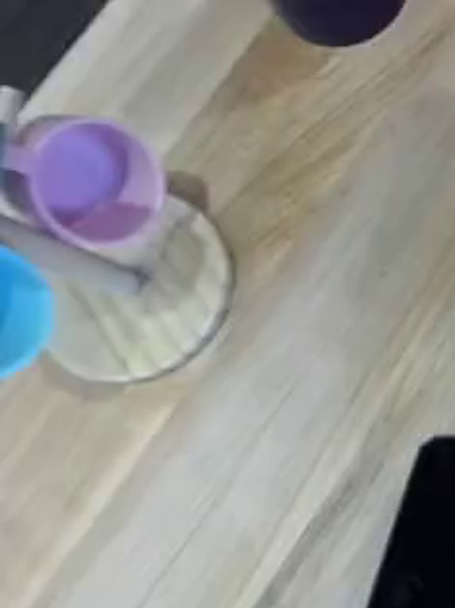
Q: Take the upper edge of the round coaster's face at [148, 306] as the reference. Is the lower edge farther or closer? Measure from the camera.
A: Closer.
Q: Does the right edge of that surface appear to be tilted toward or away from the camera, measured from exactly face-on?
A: Toward.
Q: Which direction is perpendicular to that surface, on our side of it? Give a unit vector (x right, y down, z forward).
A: [-0.48, -0.23, -0.85]
